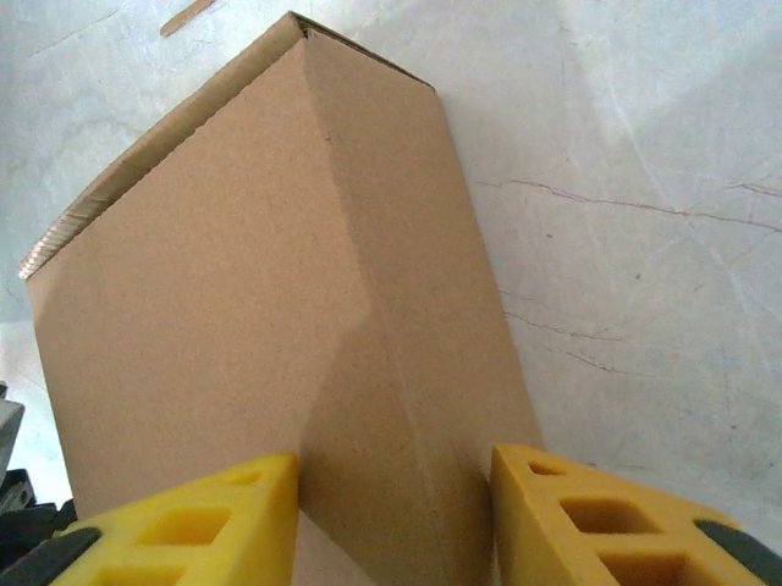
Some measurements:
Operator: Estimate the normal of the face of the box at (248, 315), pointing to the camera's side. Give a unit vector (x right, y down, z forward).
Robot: [-0.56, 0.11, -0.82]
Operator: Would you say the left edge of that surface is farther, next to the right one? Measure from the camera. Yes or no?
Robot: Yes
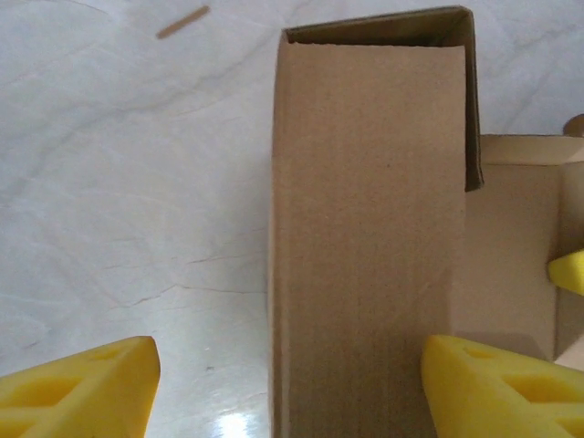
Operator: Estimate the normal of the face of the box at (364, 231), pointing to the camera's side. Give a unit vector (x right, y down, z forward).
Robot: [0.08, -0.02, -1.00]
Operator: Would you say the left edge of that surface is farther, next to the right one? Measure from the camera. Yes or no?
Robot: No
